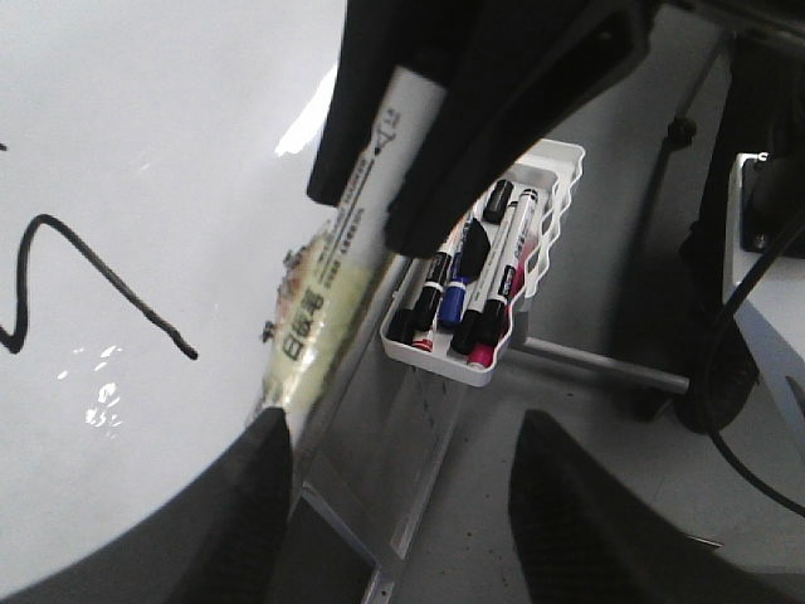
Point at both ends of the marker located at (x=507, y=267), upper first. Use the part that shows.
(x=531, y=189) and (x=484, y=343)
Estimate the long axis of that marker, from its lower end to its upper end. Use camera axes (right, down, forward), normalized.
[0.32, -0.79, 0.53]
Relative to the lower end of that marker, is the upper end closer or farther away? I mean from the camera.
farther away
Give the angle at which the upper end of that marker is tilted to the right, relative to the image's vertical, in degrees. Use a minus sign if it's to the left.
17
